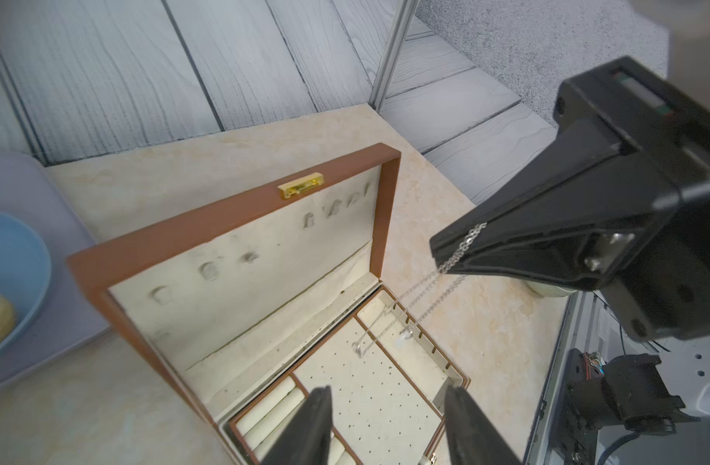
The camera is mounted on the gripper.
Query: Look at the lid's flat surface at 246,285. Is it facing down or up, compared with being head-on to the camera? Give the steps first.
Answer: Normal (right, down, forward): (0.70, 0.52, -0.49)
Result: Down.
